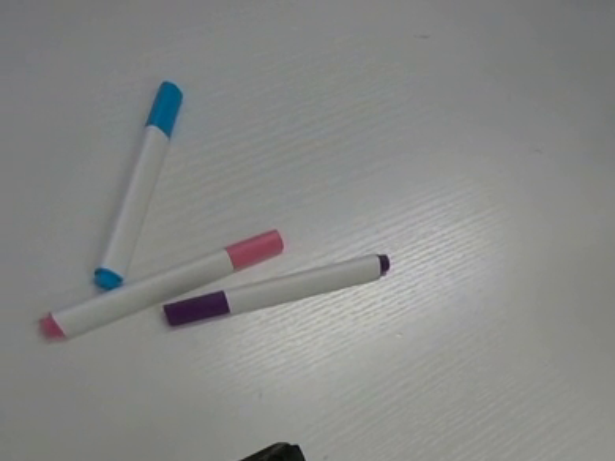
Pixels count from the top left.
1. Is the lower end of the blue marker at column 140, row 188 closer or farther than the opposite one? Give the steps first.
Ends: lower column 107, row 290; upper column 174, row 84
Axis, upper to lower (right, down, forward): (-0.23, 0.87, -0.44)
Result: closer
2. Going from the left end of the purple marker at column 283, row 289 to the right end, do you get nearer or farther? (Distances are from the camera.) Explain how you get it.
Ends: right column 390, row 264; left column 166, row 317
Axis, left to right (right, down, forward): (0.95, -0.22, 0.21)
Result: farther
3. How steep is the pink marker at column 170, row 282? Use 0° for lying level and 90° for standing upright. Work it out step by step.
Ends: right column 281, row 238; left column 43, row 333
Axis, left to right (right, down, forward): (0.88, -0.38, 0.27)
Up: (0.08, -0.45, -0.89)
Result: 0°
